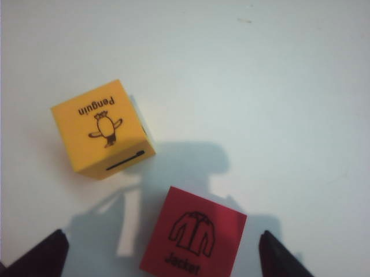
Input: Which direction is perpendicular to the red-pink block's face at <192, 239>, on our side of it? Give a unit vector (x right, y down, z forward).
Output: x=-0.03, y=-0.27, z=-0.96
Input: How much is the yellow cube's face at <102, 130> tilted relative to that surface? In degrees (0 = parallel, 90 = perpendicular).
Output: 0°
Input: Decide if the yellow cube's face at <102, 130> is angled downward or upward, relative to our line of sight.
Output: up
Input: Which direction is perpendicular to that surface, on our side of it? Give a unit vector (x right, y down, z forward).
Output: x=-0.03, y=-0.26, z=-0.96
